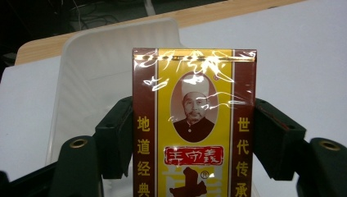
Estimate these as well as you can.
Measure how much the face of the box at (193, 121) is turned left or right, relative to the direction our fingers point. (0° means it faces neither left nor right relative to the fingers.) Right by 2 deg
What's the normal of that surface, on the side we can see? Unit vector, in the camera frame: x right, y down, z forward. x=0.03, y=-0.02, z=-1.00
